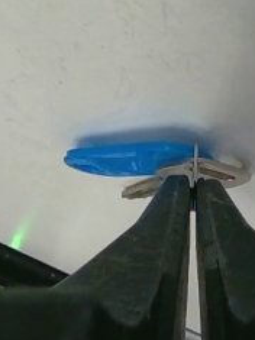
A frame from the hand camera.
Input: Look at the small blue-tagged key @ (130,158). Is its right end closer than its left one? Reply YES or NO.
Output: YES
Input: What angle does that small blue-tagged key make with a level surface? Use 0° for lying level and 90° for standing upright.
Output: 2 degrees
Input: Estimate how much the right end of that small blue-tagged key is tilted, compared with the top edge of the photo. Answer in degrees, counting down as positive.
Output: -4
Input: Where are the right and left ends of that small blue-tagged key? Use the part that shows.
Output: (194,154) and (64,163)
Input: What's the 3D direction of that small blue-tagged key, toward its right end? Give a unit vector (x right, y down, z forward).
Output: [0.82, -0.05, -0.57]
